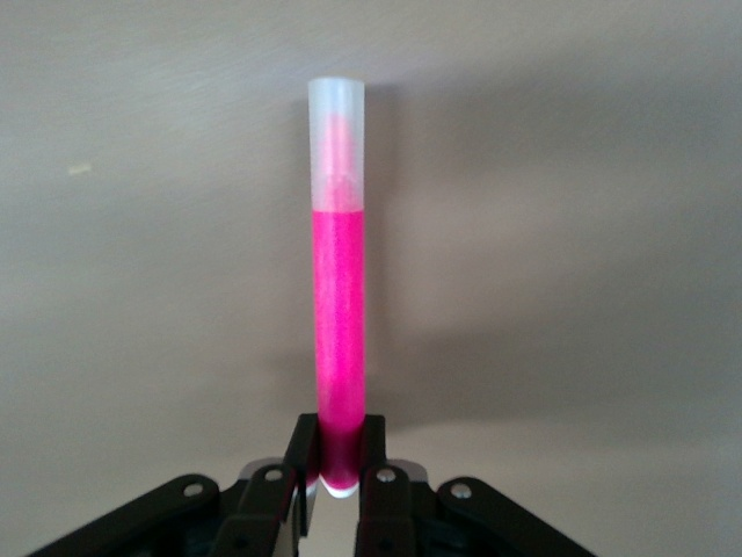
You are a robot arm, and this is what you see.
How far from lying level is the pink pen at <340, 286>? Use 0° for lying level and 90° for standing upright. 8°
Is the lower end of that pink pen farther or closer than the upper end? farther
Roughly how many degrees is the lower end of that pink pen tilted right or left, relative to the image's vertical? 0°
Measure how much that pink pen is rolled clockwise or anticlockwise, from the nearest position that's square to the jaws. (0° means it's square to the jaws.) 1° clockwise
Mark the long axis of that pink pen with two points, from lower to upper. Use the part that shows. <341, 496> and <339, 78>
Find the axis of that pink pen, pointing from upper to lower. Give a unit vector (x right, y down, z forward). (-0.01, 0.97, 0.23)
